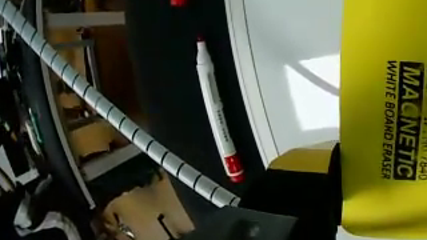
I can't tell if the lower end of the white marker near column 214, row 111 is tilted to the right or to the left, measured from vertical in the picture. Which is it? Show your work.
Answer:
Ends: lower column 239, row 182; upper column 199, row 38
Result: Right
